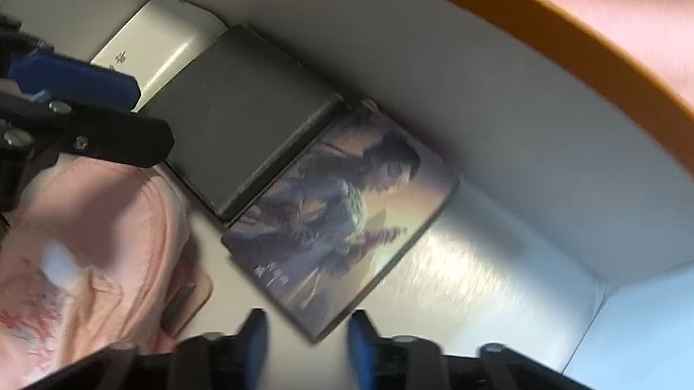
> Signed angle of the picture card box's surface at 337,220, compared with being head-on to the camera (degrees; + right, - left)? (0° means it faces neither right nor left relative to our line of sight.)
-4
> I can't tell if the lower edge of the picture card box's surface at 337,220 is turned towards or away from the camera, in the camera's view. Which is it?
Towards.
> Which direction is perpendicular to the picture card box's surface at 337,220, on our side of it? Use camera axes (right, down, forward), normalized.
x=-0.05, y=-0.29, z=-0.96
